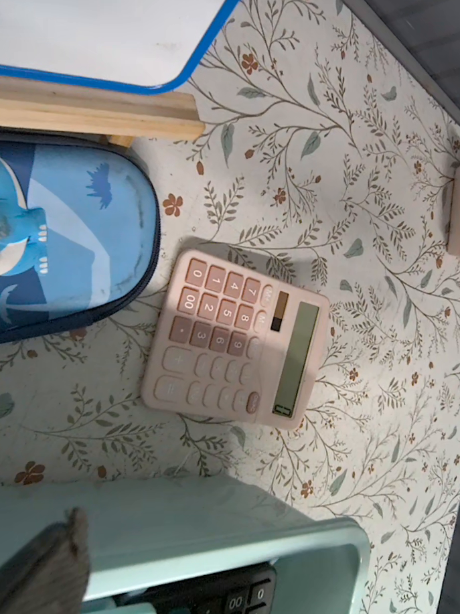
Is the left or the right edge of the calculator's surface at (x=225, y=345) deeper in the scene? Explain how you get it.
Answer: Normal (right, down, forward): x=0.43, y=0.12, z=-0.89
Result: The right edge
